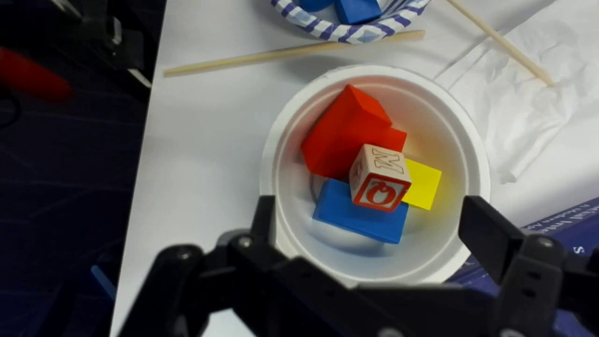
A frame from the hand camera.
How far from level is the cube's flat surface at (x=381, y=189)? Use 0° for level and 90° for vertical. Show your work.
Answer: Normal (right, down, forward): [0.03, 0.65, -0.76]
Up: [0.10, -0.07, -0.99]
Result: 44°
